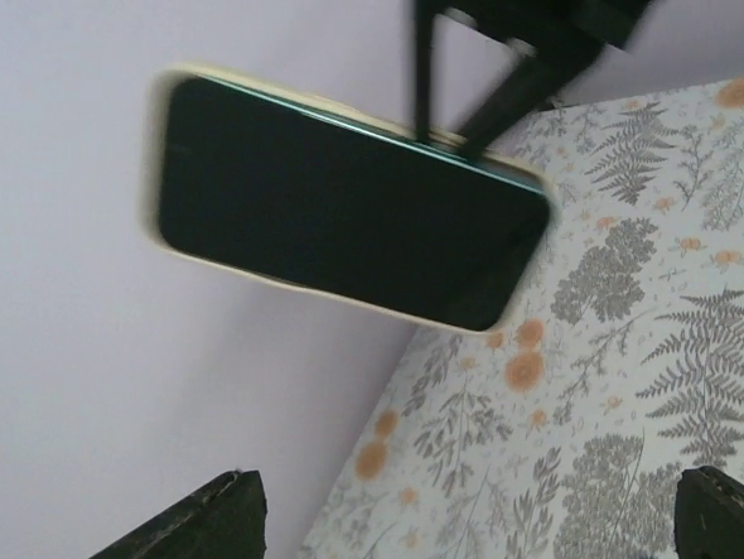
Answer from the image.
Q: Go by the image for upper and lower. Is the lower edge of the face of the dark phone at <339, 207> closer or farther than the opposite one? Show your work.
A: Normal (right, down, forward): (-0.03, 0.49, -0.87)
Result: Farther
